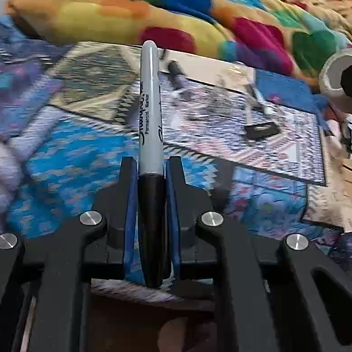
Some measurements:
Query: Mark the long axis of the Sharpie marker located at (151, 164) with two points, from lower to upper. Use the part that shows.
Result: (154, 286) and (148, 41)
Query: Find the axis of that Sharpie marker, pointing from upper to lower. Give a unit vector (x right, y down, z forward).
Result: [0.07, 0.93, -0.36]
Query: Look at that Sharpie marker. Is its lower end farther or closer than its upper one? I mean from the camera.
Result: closer
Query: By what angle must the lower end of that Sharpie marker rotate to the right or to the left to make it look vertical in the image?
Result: turn it 1 deg left
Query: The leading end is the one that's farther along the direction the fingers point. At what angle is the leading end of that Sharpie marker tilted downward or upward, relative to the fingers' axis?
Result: 37 deg up
